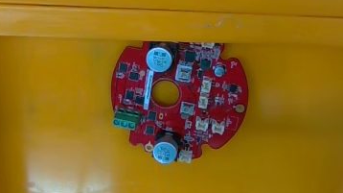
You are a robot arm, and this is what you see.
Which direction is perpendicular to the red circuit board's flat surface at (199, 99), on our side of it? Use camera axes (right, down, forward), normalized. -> (-0.10, 0.35, -0.93)
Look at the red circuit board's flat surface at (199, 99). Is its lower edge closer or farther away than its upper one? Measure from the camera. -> Farther away
